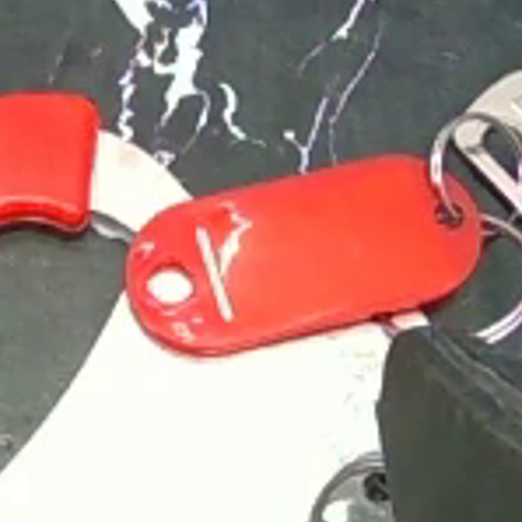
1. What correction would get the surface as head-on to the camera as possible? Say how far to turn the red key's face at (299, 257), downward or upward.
turn it 19° downward
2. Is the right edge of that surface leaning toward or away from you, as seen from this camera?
away from me
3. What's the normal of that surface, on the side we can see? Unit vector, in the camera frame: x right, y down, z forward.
(0.11, -0.32, -0.94)
